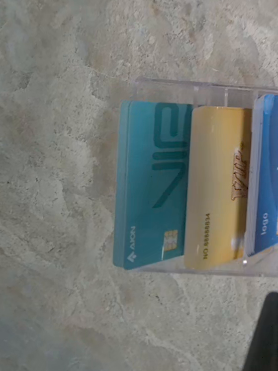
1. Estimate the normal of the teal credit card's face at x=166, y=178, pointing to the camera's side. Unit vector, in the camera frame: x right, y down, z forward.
(0.19, 0.23, -0.95)
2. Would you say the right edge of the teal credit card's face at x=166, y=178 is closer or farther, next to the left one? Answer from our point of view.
farther
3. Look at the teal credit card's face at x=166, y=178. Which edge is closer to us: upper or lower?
upper
